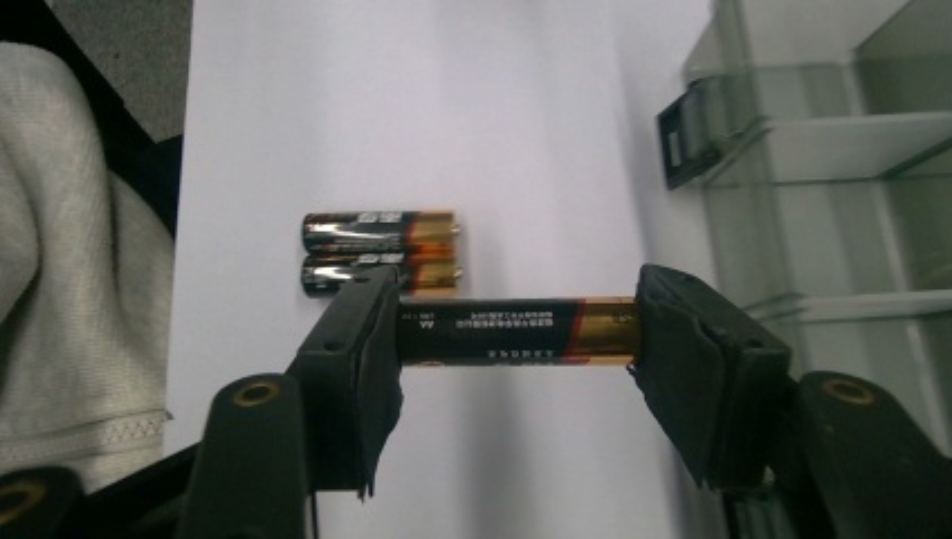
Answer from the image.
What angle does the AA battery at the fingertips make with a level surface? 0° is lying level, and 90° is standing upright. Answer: 2 degrees
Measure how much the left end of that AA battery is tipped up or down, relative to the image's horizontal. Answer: 0 degrees
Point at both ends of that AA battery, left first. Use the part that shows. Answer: (398, 334) and (639, 332)
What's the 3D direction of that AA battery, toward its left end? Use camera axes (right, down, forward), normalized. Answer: x=-1.00, y=0.01, z=0.04
